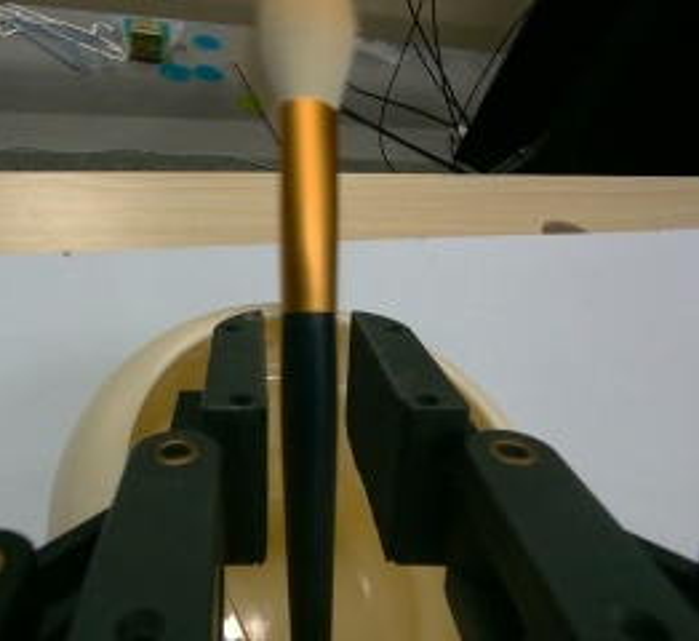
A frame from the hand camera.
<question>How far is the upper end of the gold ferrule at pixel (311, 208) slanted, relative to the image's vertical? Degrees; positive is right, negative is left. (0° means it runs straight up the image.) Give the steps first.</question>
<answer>Ends: upper (310, 99); lower (311, 311)
Result: 0</answer>
